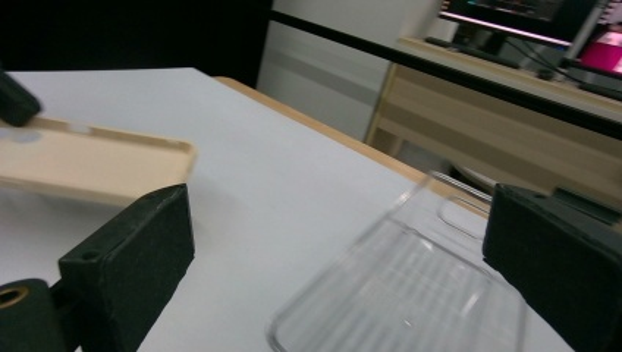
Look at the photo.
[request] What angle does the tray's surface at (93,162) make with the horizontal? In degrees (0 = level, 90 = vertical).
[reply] 7°
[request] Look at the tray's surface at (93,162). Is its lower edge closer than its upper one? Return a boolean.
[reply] true
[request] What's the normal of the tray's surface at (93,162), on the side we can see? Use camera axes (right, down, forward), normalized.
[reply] x=0.23, y=-0.79, z=-0.57
